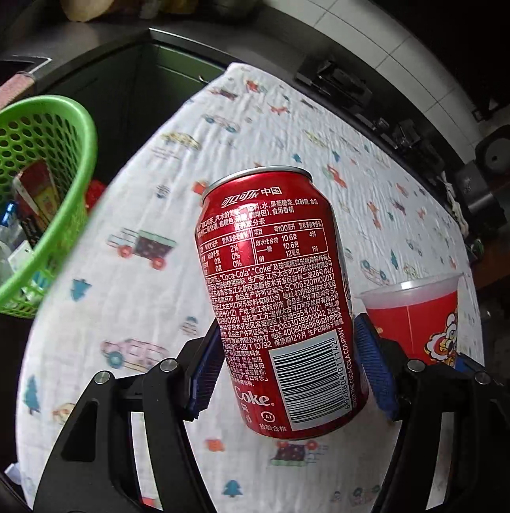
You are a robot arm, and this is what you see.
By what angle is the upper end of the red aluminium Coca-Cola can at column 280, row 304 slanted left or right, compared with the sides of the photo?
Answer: 9° left.
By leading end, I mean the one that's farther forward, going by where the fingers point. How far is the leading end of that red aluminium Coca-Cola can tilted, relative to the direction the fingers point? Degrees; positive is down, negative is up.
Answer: -70
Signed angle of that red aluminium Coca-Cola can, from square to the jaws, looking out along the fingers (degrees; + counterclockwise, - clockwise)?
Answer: 10
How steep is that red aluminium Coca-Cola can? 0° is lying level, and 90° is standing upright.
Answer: 15°.
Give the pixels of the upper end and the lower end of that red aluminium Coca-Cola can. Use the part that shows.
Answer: column 260, row 167 and column 304, row 439
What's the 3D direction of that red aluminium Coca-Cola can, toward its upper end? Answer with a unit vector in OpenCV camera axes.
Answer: x=-0.14, y=-0.99, z=0.09
